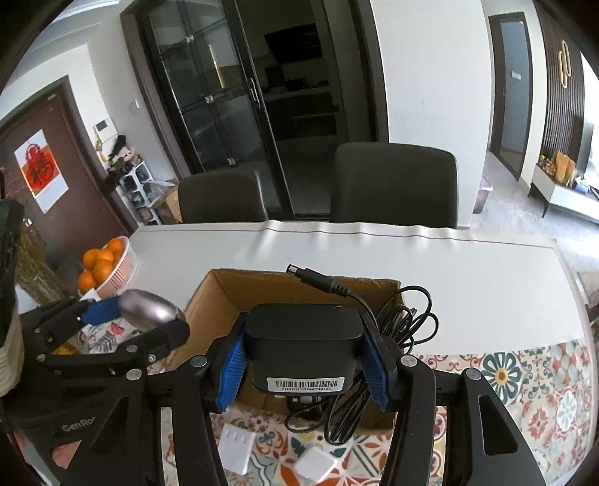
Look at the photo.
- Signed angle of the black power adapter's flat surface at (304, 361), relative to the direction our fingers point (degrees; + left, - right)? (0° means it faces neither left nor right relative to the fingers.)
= -1
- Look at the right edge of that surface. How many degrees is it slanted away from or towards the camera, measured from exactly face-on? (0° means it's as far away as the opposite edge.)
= 2 degrees away
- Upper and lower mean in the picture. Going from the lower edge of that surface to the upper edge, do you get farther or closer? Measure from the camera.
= Closer
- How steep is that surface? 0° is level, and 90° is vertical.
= 65 degrees
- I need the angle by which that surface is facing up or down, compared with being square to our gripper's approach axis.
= 6 degrees down
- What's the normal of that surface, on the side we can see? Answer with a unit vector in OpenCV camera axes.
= (0.01, 0.29, -0.96)
